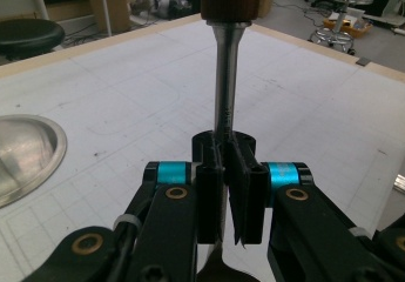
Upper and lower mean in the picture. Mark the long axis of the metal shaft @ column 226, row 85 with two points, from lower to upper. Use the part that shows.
column 222, row 142 and column 229, row 22
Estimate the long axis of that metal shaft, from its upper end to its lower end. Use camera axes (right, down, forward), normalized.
[-0.03, 0.96, 0.29]
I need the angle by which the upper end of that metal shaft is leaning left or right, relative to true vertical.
left by 6°
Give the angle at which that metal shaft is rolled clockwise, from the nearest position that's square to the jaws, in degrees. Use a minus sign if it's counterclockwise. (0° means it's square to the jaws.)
1
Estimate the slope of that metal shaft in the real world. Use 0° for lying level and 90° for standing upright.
65°
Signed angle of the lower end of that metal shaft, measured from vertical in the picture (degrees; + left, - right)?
3
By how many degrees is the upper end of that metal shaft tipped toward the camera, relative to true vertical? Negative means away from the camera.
-25
